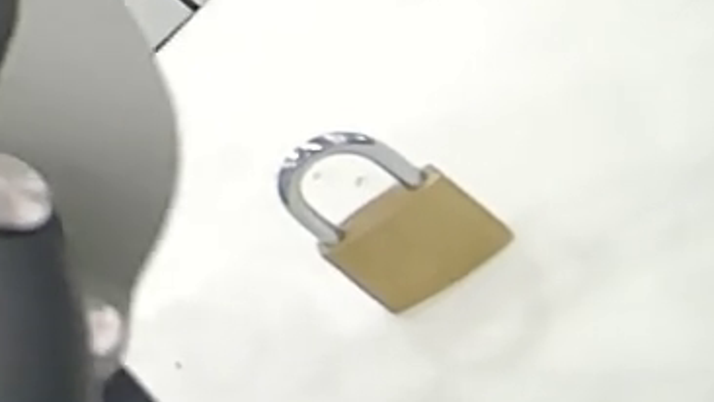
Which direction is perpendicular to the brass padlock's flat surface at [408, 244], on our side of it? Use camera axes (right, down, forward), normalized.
[0.15, 0.44, -0.88]
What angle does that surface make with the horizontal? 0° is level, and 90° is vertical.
83°.
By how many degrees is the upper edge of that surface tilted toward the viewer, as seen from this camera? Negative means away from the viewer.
29
